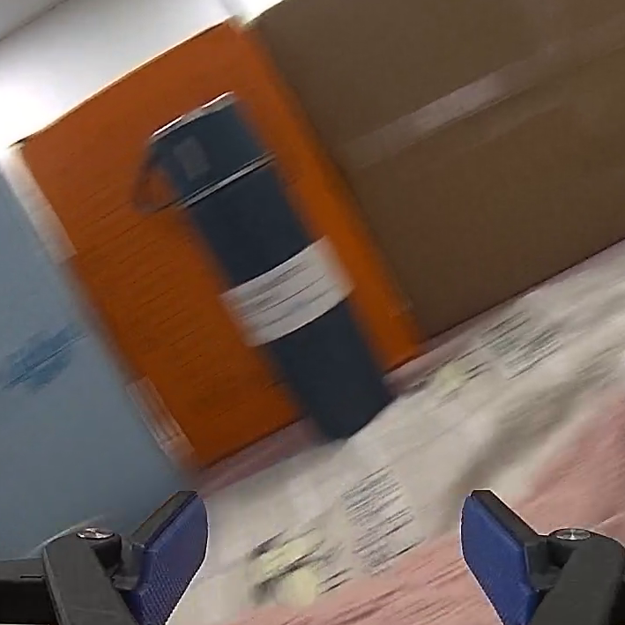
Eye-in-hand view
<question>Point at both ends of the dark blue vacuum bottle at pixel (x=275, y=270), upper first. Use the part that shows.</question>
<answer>(x=187, y=114) and (x=364, y=427)</answer>
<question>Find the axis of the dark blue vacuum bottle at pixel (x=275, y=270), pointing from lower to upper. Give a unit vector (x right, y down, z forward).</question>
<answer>x=-0.48, y=-0.86, z=-0.17</answer>
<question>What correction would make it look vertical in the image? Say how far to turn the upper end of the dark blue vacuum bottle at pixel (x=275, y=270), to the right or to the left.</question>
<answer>Turn it to the right by 30 deg.</answer>
